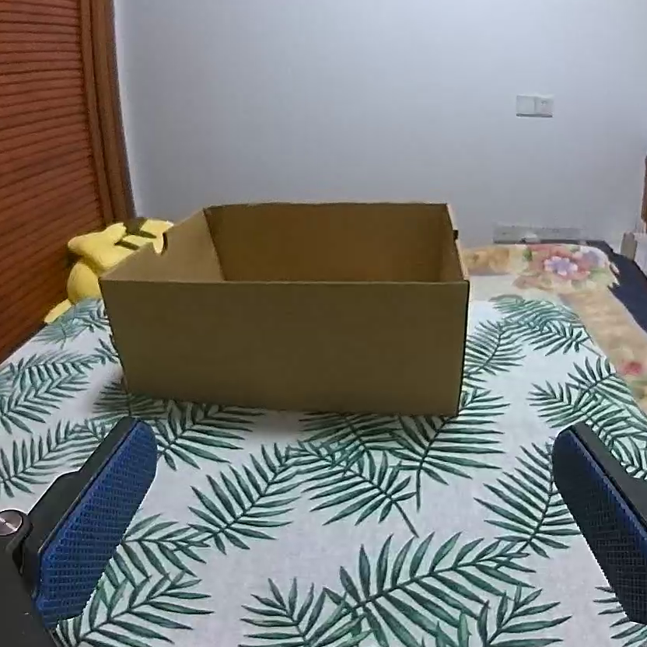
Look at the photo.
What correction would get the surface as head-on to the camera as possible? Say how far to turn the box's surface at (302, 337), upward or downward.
Turn it up by 33 deg.
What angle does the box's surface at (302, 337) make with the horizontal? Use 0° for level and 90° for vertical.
87 deg.
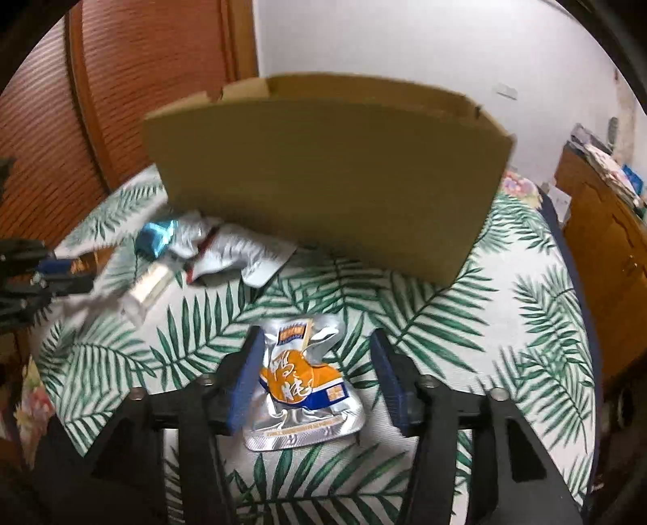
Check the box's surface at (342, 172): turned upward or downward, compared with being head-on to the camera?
Down.
